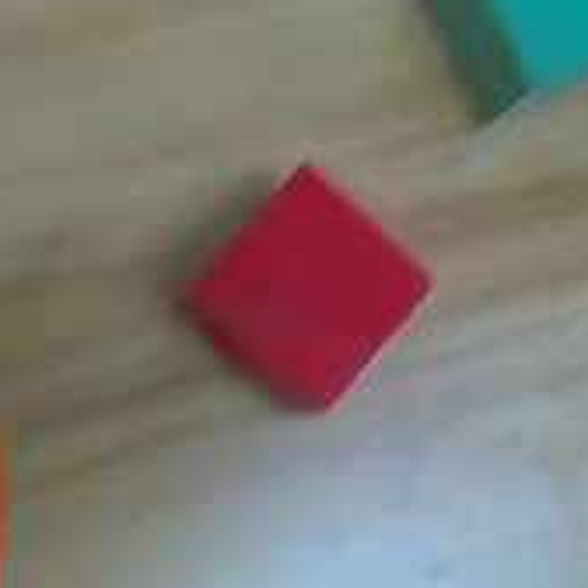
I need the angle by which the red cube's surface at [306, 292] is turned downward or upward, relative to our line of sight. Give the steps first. Normal (right, down, forward): [0.13, -0.11, -0.99]
Result: 6 degrees up
